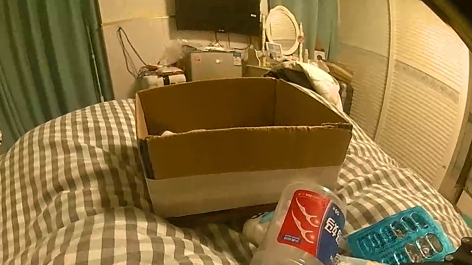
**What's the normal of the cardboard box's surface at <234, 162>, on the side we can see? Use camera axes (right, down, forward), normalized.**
(0.32, 0.35, -0.88)

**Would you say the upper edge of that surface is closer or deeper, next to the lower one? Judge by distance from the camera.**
closer

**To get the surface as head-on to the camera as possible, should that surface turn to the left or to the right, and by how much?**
turn it 20° left

